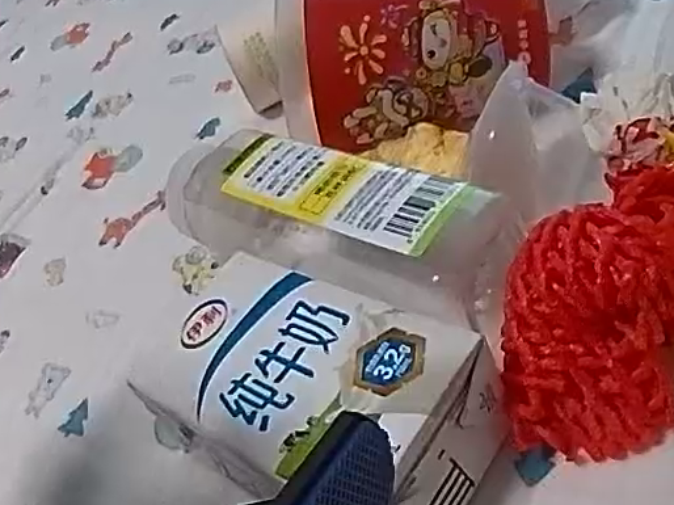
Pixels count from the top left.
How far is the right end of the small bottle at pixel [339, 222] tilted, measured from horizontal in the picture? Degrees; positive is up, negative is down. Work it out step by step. Ends: right [509, 269]; left [171, 170]
Result: -16
